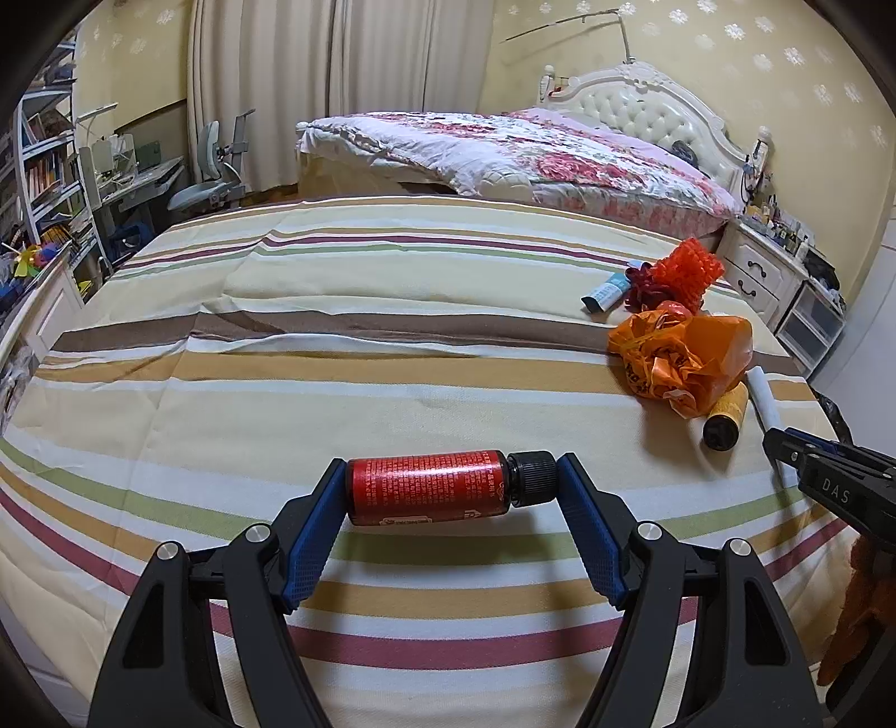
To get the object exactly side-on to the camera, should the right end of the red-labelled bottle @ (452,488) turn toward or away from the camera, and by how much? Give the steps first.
Ends: right (557,475); left (346,494)
Axis, left to right (right, down, forward): [0.99, -0.05, 0.09]
Result: Turn it 5 deg toward the camera
